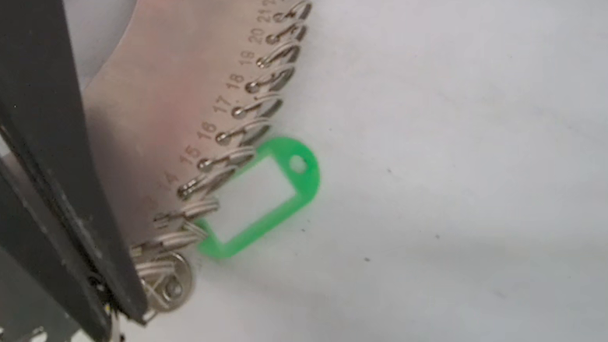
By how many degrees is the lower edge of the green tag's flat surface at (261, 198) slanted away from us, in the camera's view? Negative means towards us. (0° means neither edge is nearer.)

-9

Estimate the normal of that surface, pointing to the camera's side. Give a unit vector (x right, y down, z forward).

x=0.15, y=-0.20, z=-0.97

